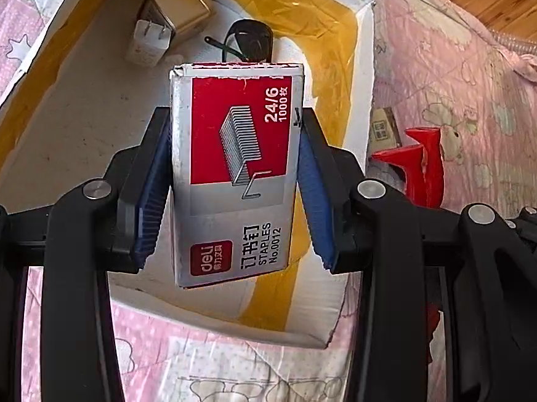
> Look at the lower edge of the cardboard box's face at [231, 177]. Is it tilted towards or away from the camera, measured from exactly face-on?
away
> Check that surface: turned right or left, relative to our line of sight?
right
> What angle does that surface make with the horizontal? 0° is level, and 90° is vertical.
31 degrees
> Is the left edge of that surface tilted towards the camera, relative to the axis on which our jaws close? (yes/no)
yes
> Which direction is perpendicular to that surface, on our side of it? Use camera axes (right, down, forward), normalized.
x=0.39, y=0.41, z=-0.82
